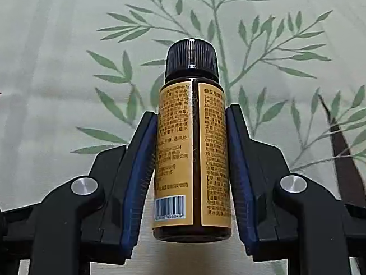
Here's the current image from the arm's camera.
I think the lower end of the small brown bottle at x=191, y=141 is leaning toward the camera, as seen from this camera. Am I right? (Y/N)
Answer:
Y
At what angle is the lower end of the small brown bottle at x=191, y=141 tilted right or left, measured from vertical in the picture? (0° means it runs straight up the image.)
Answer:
1° right
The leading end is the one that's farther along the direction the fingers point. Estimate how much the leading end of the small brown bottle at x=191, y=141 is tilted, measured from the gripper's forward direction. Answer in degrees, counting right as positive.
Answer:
-1
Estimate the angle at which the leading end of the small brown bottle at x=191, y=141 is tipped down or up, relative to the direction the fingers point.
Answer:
32° up
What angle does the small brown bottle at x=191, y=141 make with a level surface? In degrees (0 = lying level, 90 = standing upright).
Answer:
4°
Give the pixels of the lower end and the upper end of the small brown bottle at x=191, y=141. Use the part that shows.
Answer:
x=193, y=242 and x=189, y=39
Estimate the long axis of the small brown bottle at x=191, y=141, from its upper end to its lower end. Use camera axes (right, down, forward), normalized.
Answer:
(0.00, 0.90, -0.44)
